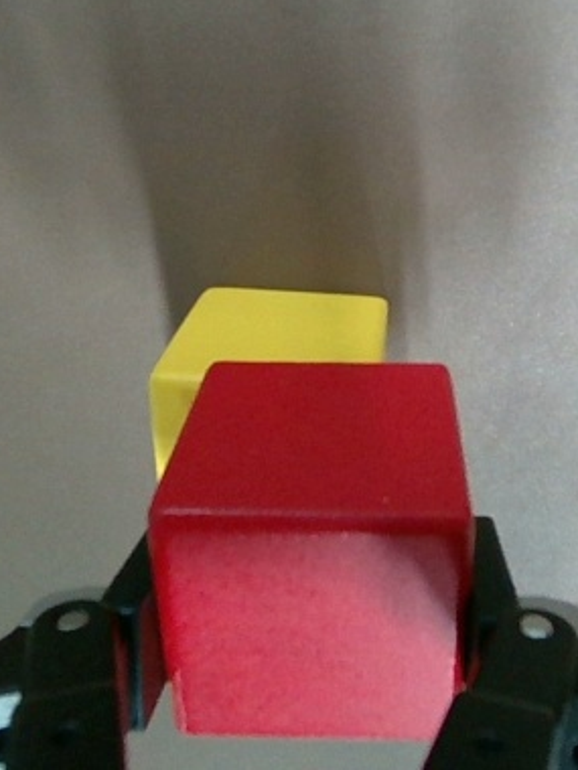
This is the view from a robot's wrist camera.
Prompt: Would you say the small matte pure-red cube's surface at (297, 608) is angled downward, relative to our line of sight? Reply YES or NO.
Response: YES

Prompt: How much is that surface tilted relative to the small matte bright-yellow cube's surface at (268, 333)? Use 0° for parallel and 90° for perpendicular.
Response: 87 degrees.

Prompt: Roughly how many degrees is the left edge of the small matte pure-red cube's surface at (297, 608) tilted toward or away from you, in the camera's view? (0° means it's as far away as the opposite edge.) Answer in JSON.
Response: {"direction": "away", "degrees": 7}

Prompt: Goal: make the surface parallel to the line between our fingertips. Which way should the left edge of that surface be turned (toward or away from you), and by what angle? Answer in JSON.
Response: {"turn": "toward", "degrees": 1}

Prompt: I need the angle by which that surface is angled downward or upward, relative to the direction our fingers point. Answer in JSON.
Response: {"direction": "down", "degrees": 15}

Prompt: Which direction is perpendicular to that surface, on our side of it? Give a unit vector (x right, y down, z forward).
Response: [-0.10, 0.45, -0.89]

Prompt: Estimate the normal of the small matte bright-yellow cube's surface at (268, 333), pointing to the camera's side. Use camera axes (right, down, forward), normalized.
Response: [0.03, -0.87, -0.50]

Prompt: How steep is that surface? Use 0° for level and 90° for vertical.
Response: 89 degrees.

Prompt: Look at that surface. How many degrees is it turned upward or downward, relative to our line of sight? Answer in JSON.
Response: {"direction": "up", "degrees": 64}

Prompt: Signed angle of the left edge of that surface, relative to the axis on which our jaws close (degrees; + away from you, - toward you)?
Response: -6

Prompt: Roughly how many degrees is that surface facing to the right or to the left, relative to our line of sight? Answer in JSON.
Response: {"direction": "right", "degrees": 3}

